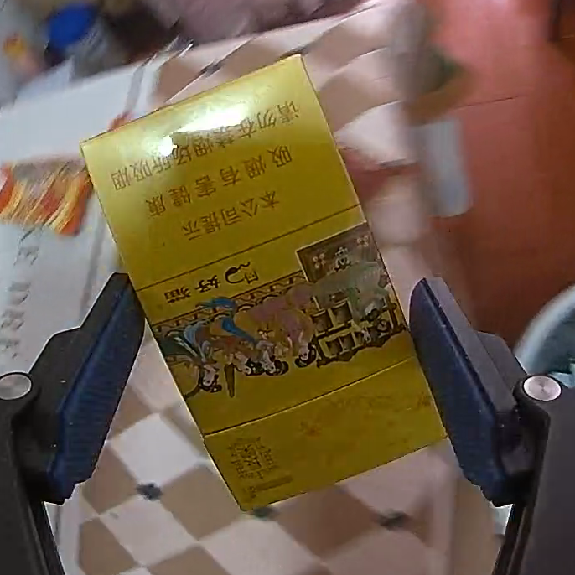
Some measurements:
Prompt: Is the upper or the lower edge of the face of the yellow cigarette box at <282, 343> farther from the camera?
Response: Lower.

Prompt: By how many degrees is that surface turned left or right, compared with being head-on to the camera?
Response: Right by 2 degrees.

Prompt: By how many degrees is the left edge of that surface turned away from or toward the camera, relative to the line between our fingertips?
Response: Toward by 1 degree.

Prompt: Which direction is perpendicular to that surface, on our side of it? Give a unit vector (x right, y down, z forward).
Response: [0.04, 0.15, -0.99]

